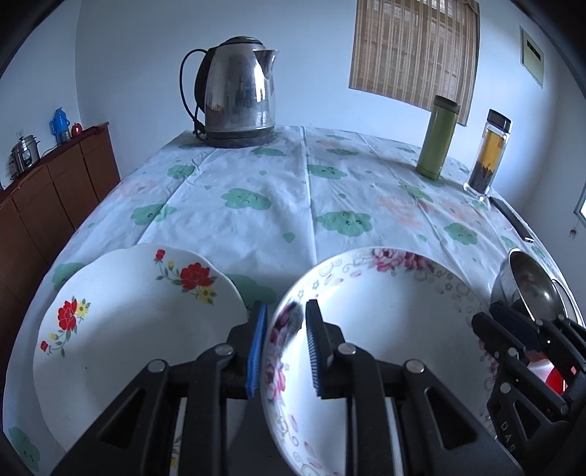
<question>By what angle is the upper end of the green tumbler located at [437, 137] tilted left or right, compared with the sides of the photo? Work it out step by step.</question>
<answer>Ends: upper [447, 98]; lower [425, 176]
Result: right by 16 deg</answer>
